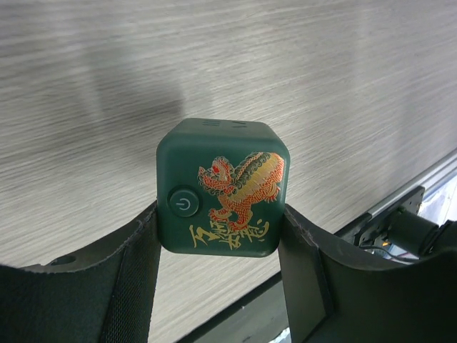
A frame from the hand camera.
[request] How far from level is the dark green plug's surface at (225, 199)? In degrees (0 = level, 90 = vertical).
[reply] 34 deg
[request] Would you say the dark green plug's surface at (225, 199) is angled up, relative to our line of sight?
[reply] no
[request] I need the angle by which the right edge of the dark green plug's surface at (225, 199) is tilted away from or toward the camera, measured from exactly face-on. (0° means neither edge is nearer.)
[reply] away by 1 deg
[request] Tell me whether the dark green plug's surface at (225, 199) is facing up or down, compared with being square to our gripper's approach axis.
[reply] up
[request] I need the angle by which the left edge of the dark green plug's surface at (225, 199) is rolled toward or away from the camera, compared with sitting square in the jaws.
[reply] toward by 1 deg
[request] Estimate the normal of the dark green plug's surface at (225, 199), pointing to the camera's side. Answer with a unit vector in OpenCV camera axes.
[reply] x=0.03, y=0.26, z=-0.96
